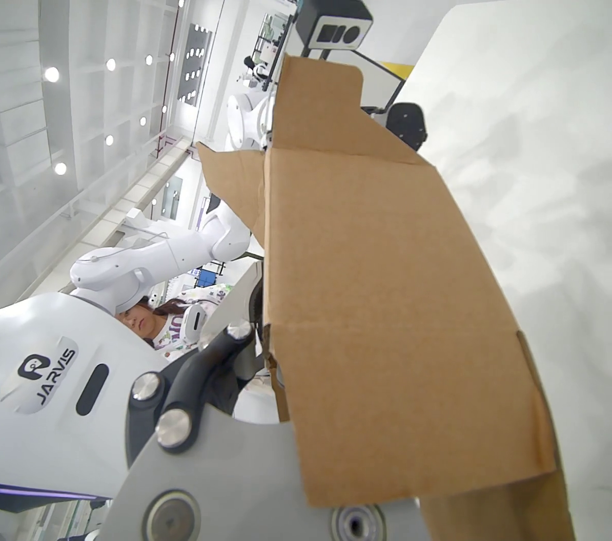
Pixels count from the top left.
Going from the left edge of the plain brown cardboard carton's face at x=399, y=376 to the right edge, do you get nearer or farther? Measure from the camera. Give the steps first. Normal (right, down, forward): [0.11, -0.42, -0.90]
Result: Farther.
